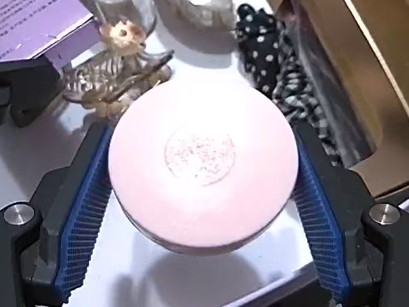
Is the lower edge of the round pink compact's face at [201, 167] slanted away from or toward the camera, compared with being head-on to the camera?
toward
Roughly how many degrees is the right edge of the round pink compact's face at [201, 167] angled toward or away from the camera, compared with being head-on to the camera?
2 degrees toward
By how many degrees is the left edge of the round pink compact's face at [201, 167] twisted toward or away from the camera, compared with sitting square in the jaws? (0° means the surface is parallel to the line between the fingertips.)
2 degrees away
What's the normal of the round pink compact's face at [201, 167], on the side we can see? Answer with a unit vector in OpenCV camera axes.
[-0.02, -0.36, -0.93]
